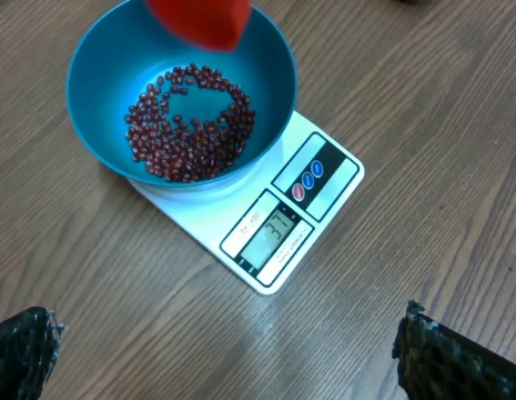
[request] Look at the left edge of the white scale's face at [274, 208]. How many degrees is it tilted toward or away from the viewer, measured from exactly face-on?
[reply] toward the viewer by 12°
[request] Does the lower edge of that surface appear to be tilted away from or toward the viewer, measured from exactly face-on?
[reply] toward the viewer
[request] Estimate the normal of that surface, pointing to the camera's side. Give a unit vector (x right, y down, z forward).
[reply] x=0.15, y=-0.22, z=-0.96
